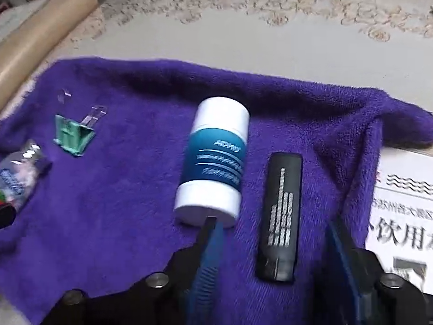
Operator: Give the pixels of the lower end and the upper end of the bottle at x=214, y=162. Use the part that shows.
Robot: x=202, y=227 and x=227, y=98
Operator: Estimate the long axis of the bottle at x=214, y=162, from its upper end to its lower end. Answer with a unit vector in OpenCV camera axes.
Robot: [-0.17, 0.85, -0.50]
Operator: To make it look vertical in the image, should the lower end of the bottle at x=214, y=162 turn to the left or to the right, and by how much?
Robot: Turn it 11° to the right.
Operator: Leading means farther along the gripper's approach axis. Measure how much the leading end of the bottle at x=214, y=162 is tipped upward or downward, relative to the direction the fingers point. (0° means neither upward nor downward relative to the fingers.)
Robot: 42° upward.
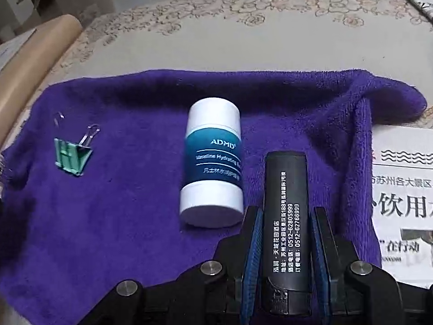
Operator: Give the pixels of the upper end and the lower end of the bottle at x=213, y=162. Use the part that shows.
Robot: x=214, y=97 and x=214, y=227
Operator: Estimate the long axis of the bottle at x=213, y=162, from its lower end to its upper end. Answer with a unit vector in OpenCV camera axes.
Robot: [-0.01, -0.86, 0.51]
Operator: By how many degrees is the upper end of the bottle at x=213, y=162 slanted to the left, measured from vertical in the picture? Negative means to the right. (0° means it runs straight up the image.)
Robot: 0
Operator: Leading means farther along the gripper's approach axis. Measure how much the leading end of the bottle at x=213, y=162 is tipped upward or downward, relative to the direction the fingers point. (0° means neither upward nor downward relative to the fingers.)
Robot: 42° upward.
